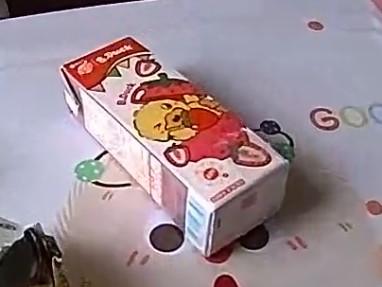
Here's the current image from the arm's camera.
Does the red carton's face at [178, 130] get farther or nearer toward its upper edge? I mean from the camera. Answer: farther
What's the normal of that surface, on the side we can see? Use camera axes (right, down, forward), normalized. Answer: x=0.01, y=-0.72, z=-0.70
